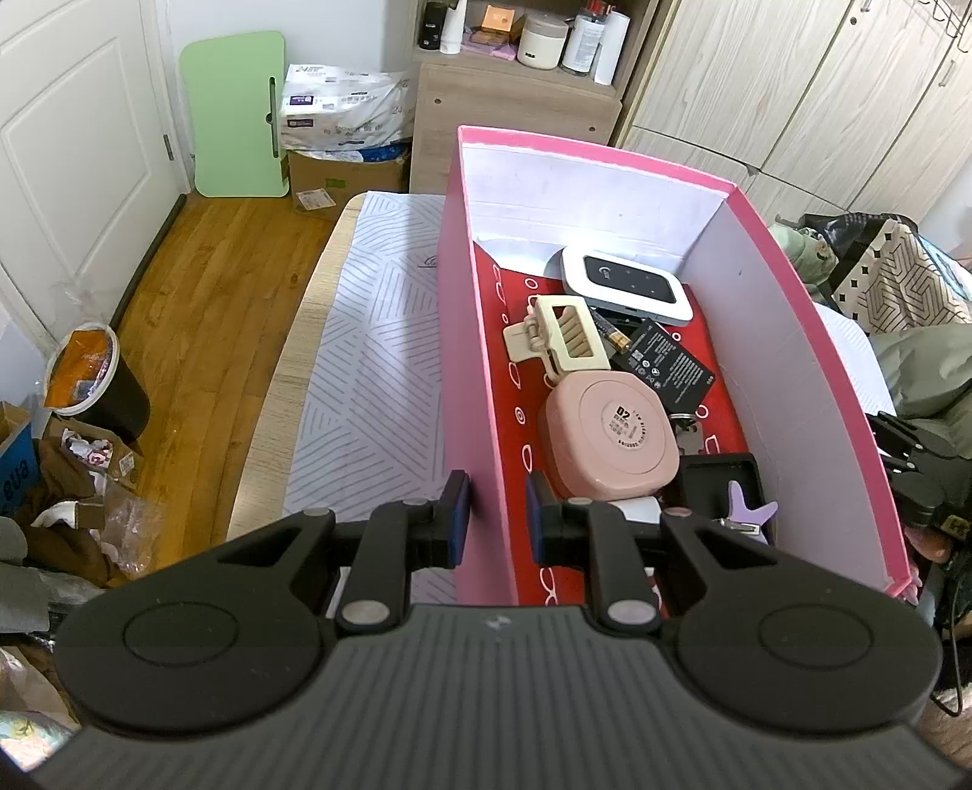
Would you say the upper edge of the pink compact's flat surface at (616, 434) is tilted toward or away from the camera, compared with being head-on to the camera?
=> away from the camera
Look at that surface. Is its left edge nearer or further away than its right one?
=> nearer
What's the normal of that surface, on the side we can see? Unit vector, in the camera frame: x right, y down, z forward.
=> [0.29, -0.48, -0.83]
